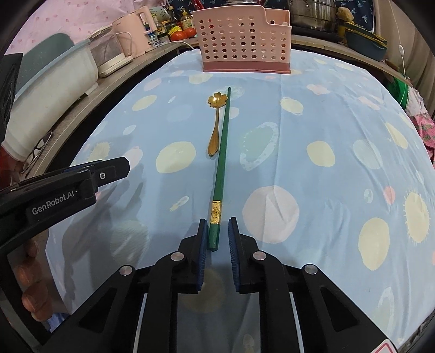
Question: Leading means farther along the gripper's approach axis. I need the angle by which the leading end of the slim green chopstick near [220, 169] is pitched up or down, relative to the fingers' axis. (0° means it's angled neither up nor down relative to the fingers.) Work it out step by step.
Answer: Ends: upper [229, 87]; lower [212, 251]
Axis, lower to upper (right, down, forward): x=0.10, y=-0.82, z=0.57
Fingers: x=0.00, y=-0.22, z=0.98
Result: 43 degrees up

